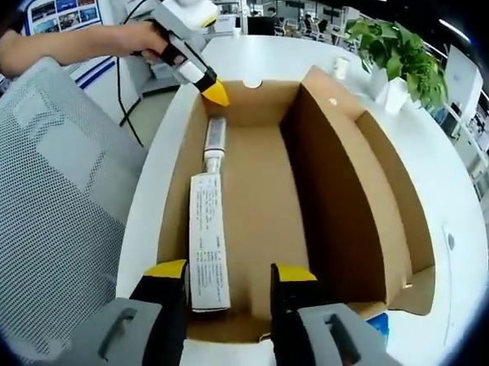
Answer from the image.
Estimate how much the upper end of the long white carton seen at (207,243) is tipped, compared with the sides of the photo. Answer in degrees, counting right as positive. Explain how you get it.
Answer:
Ends: upper (203,173); lower (213,311)
Result: -4
